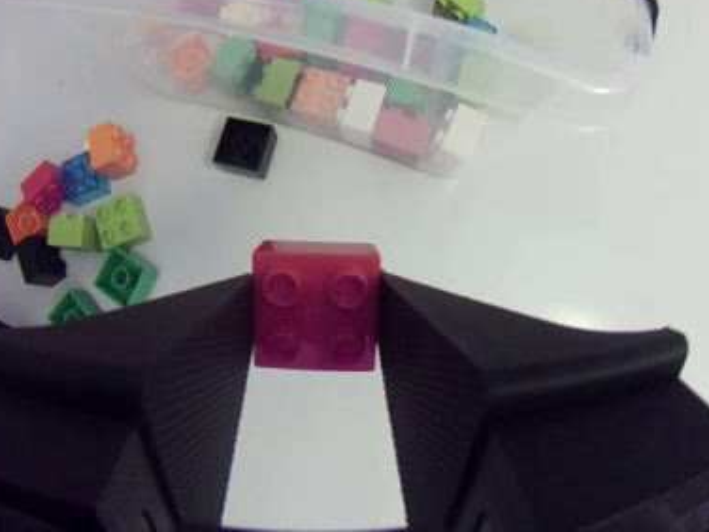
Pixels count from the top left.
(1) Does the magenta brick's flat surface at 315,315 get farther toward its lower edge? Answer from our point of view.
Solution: Yes.
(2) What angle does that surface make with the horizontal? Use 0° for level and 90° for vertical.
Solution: 18°.
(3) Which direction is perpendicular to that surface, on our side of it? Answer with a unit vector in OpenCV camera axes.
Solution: x=0.06, y=0.23, z=-0.97
